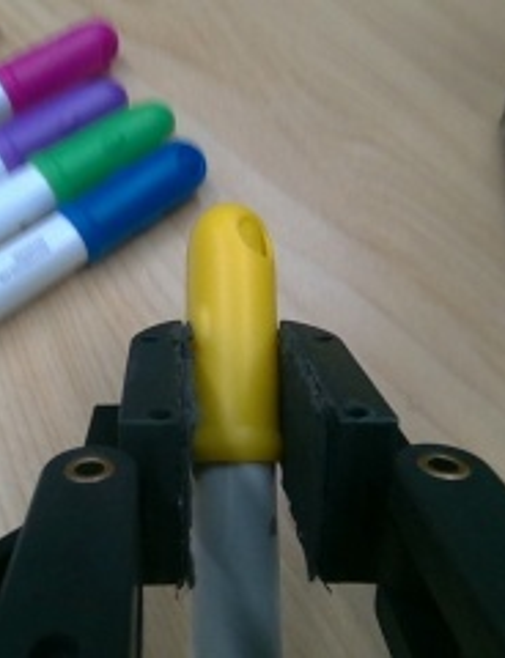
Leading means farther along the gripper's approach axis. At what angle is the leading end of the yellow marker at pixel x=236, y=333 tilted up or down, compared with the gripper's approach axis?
Up by 47°

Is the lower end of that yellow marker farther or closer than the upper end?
Closer

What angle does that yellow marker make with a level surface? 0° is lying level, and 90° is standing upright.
5°

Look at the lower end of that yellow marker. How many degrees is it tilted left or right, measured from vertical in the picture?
Right by 1°

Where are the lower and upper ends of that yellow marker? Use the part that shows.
x=239, y=462 and x=234, y=203

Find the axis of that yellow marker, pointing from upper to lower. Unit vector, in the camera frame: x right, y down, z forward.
(0.03, 0.90, -0.43)

